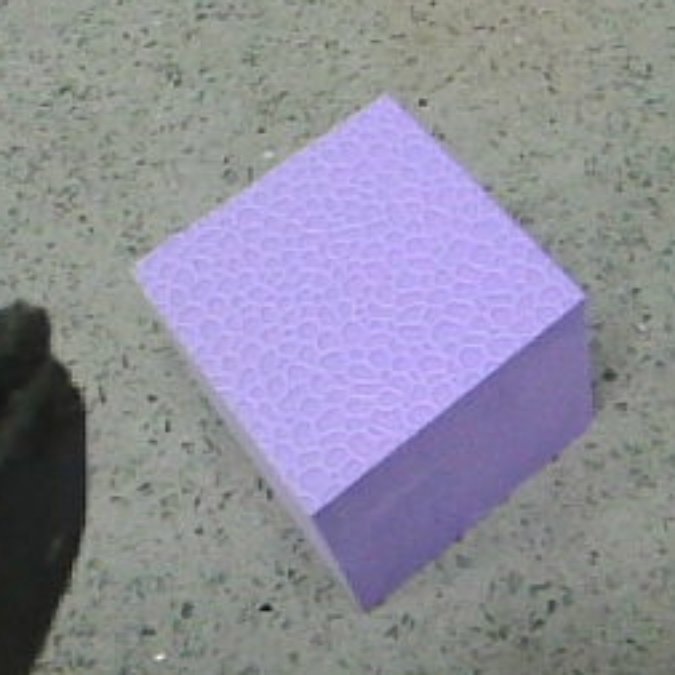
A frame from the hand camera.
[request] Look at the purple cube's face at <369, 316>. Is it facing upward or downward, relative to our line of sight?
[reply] upward
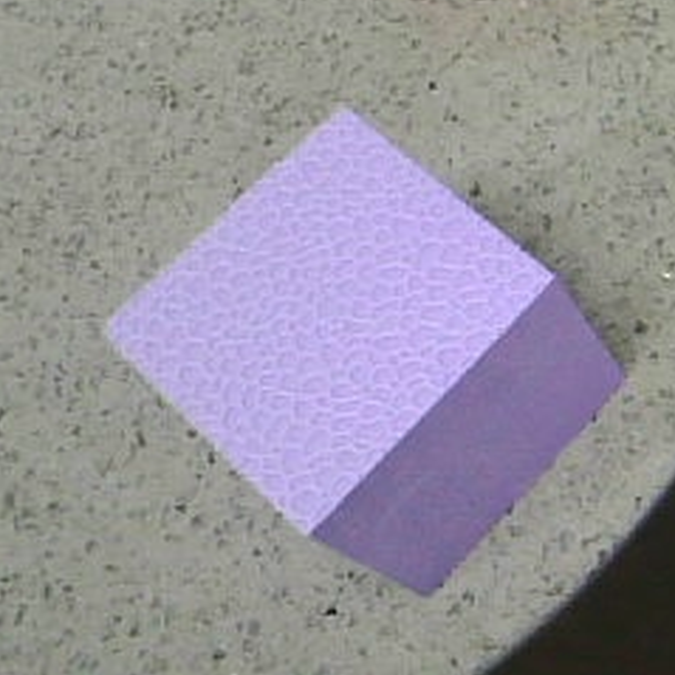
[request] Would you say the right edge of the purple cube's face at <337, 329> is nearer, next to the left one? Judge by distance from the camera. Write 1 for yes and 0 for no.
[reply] 1
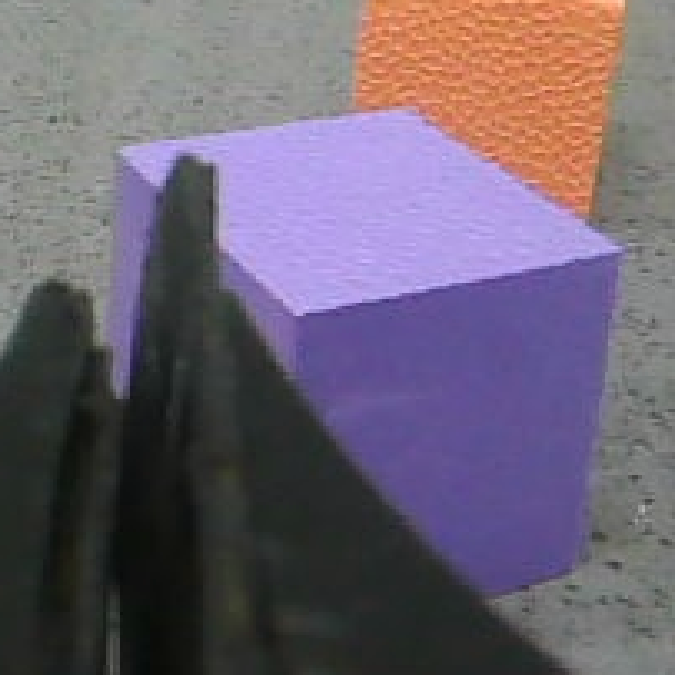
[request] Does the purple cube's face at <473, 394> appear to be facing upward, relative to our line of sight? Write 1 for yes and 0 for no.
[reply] 0
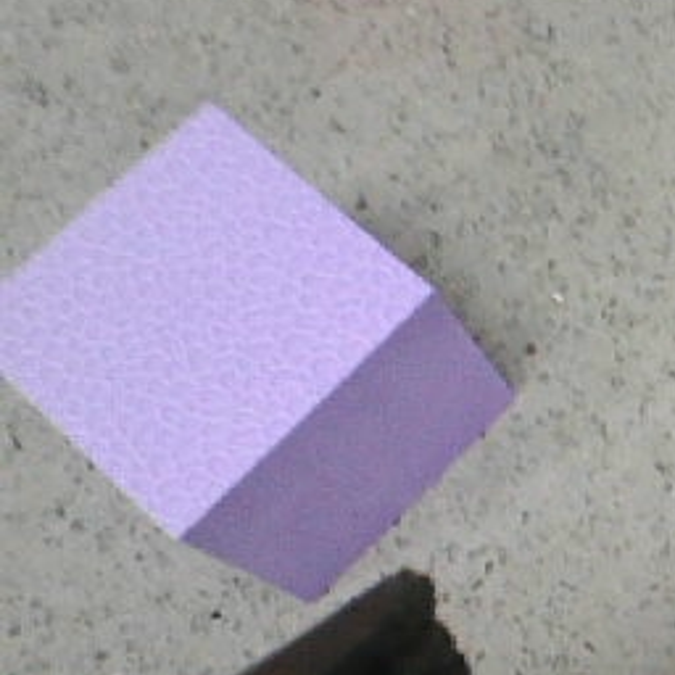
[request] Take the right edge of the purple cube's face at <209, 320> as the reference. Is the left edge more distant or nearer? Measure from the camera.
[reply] more distant
